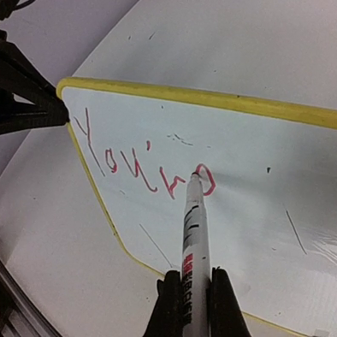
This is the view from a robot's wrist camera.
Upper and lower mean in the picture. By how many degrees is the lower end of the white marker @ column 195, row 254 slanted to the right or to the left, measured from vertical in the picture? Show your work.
Ends: lower column 195, row 336; upper column 196, row 173
Result: 0°.
